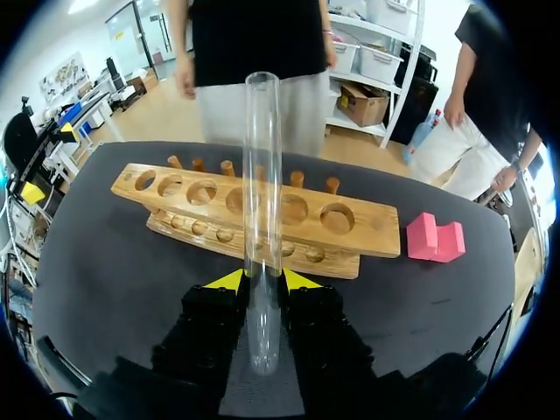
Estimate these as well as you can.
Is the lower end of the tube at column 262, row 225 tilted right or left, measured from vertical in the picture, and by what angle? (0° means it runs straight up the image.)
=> 0 deg
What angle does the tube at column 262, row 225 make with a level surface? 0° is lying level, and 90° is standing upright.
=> 26 deg
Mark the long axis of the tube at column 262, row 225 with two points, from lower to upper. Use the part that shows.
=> column 264, row 375 and column 264, row 72
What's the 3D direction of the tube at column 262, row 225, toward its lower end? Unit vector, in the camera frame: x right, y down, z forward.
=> (0.00, 1.00, -0.06)
